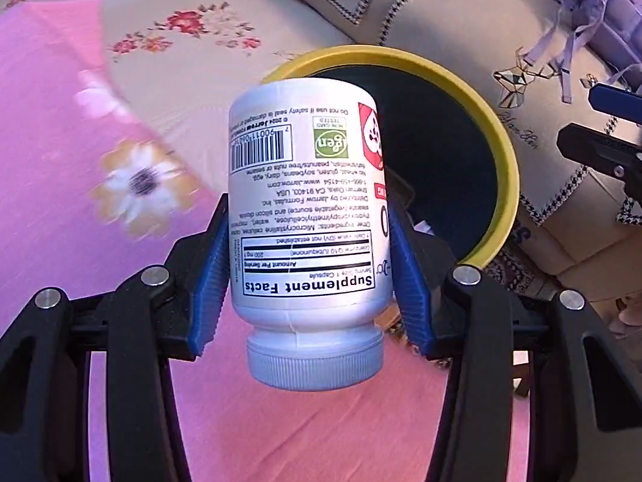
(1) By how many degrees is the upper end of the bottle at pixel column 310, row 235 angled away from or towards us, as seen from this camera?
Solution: 5° away.
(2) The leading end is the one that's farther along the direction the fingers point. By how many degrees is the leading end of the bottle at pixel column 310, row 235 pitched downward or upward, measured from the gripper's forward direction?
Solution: 52° up.
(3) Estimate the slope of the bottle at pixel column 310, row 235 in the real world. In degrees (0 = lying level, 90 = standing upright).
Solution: 15°.
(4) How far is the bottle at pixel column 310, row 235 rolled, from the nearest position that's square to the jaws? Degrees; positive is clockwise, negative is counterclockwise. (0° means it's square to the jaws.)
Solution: -3
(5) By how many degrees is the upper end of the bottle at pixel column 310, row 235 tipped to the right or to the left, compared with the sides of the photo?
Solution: 2° left.
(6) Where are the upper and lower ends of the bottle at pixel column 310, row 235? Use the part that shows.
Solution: column 303, row 78 and column 316, row 390
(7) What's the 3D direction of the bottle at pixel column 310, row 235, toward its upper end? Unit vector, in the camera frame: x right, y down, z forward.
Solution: x=-0.05, y=-1.00, z=0.06
